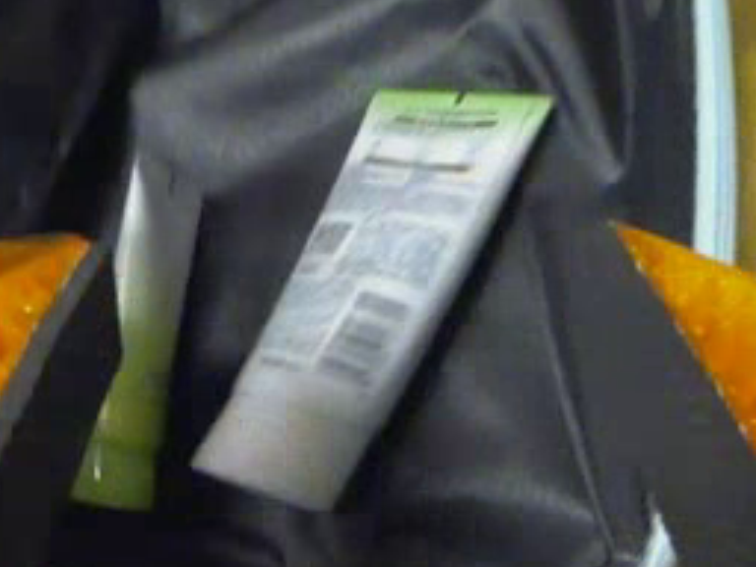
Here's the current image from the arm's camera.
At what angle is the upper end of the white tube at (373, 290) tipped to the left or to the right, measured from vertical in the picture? 27 degrees right.
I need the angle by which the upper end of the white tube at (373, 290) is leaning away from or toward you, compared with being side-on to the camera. 12 degrees away.
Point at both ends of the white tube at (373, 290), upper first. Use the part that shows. (474, 72) and (260, 500)
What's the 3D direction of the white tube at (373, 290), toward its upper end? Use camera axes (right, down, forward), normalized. (0.37, -0.90, 0.21)
